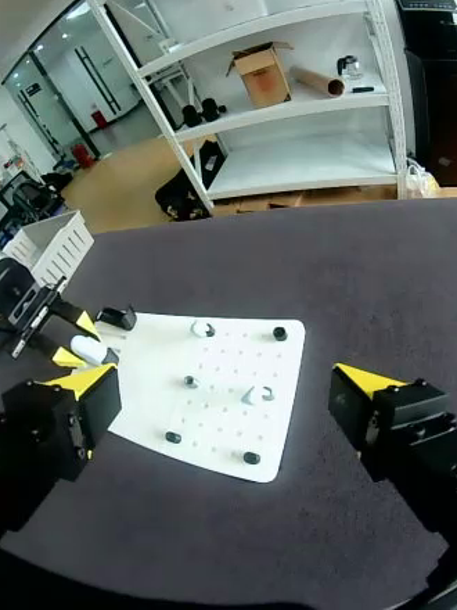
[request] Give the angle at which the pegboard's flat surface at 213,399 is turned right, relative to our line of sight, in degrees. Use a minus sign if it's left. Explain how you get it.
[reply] Normal (right, down, forward): (-0.37, -0.54, -0.76)
Result: -25
